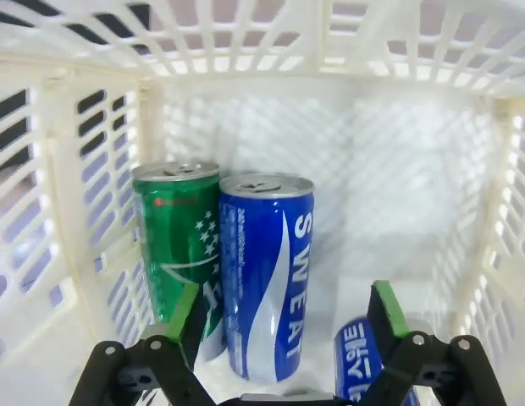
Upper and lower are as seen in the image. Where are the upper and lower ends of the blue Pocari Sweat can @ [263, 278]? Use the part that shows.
[265, 173] and [262, 382]
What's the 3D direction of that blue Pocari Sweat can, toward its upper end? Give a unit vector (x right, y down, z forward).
[0.02, -0.96, -0.27]
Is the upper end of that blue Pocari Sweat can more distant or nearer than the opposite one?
Nearer
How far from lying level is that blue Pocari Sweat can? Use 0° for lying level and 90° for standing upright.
2 degrees
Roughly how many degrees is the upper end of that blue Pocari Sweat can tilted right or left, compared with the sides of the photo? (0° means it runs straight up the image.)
1 degree right
